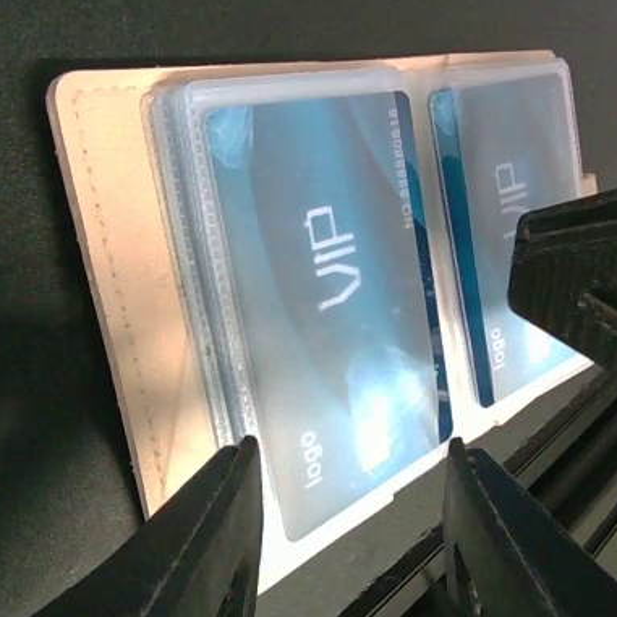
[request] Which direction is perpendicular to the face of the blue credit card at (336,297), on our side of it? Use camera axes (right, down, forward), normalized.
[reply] (0.62, 0.10, -0.78)
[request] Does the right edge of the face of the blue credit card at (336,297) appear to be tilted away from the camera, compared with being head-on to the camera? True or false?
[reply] True.
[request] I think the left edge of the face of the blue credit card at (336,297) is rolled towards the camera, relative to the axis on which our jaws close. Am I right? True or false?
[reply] True.
